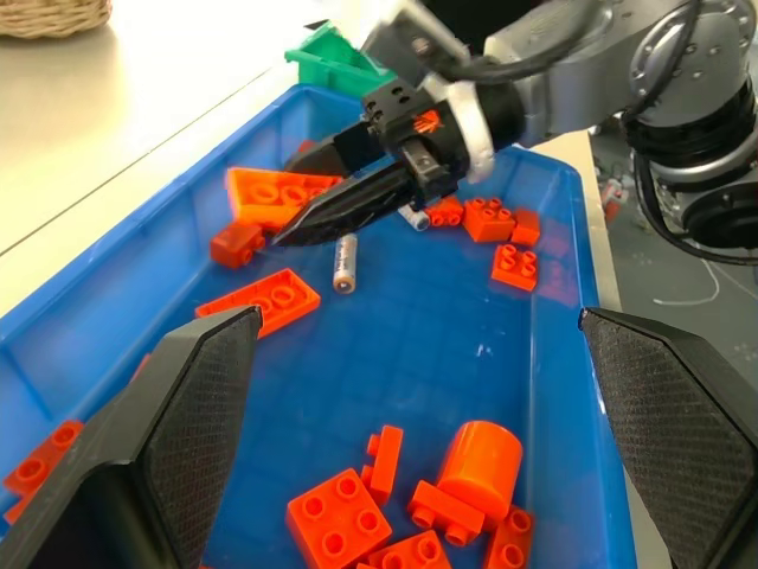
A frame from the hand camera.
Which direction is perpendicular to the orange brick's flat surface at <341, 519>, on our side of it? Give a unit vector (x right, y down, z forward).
x=0.16, y=-0.71, z=-0.69
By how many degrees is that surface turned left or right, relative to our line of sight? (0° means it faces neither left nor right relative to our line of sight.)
Right by 6 deg
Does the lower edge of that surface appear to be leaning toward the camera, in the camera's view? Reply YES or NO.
YES
